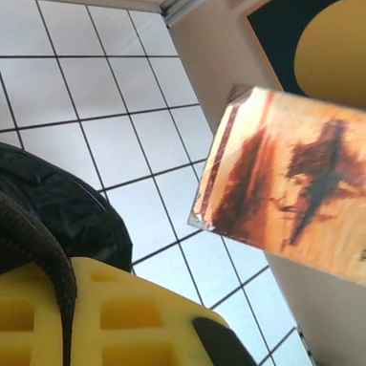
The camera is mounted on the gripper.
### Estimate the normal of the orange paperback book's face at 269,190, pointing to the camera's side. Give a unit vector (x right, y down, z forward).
x=-0.15, y=0.16, z=-0.98

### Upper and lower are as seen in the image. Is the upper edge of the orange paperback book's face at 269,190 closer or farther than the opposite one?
closer

